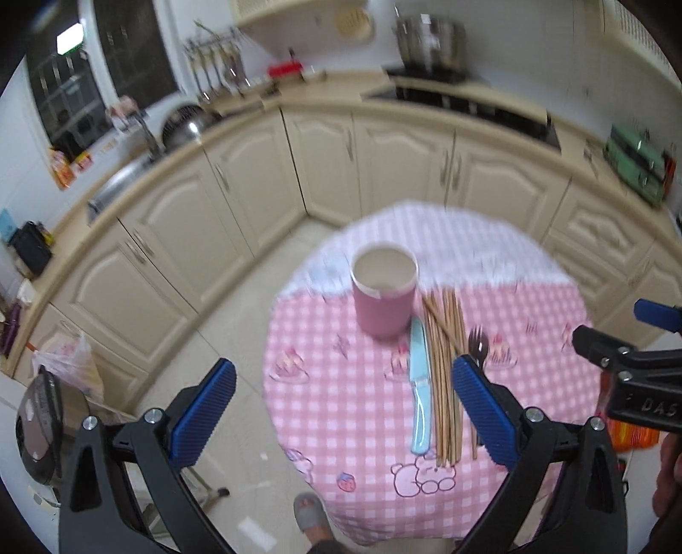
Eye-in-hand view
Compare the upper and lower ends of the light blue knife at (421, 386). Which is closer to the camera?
Lower.
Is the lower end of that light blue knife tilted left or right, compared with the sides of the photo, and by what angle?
4 degrees right.
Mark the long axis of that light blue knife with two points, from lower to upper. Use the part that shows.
(424, 455) and (415, 316)
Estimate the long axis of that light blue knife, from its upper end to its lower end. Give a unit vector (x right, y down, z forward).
(-0.05, 0.79, -0.61)
